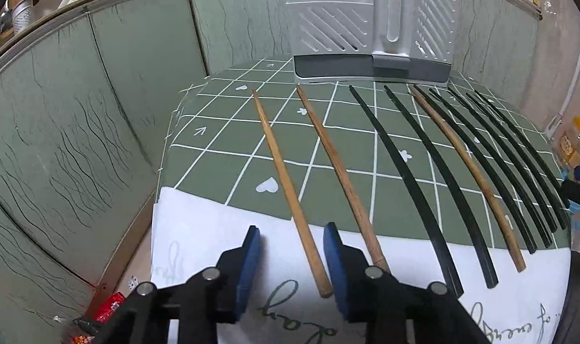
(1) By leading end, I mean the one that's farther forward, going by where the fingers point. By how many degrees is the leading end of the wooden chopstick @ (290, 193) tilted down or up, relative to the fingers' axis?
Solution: up by 30 degrees
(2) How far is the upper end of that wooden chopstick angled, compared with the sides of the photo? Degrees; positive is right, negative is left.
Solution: -20
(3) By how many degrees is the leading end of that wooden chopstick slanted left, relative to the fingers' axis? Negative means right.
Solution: 17
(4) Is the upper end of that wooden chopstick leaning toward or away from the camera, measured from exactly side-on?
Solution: away from the camera
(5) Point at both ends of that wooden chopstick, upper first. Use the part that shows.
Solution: (253, 89) and (328, 297)
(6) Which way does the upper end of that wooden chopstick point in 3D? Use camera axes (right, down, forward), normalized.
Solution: x=-0.26, y=-0.67, z=0.69
